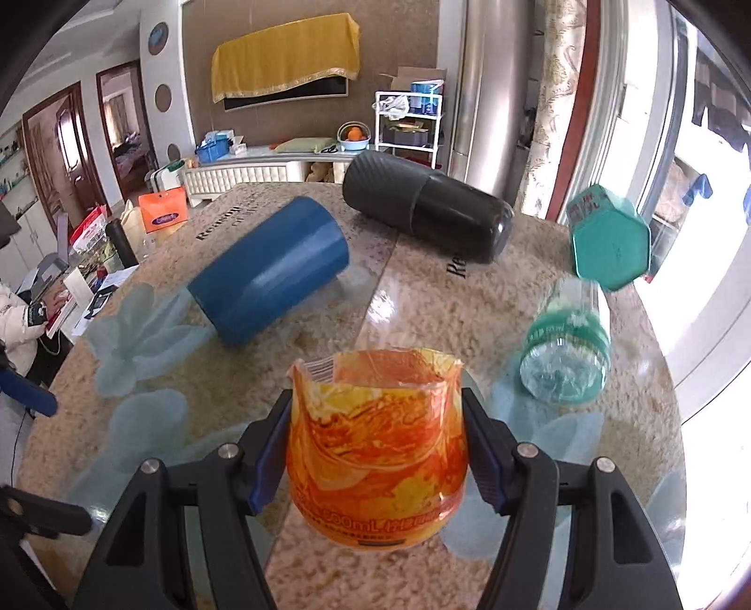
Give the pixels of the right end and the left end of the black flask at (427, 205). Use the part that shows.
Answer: (505, 246) and (346, 172)
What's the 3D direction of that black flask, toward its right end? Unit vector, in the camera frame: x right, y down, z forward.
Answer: x=0.79, y=0.51, z=-0.34
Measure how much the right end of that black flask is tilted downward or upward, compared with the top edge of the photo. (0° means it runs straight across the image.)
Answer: Down by 25 degrees
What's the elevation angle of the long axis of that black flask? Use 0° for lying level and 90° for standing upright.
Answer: 6 degrees
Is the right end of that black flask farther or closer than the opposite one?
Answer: Closer
